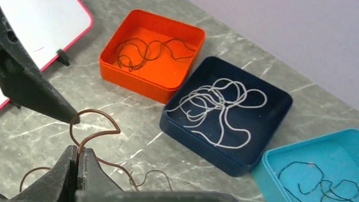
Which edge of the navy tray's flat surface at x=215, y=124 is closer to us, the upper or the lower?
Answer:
lower
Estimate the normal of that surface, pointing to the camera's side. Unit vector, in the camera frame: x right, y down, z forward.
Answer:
[0.17, -0.51, -0.84]
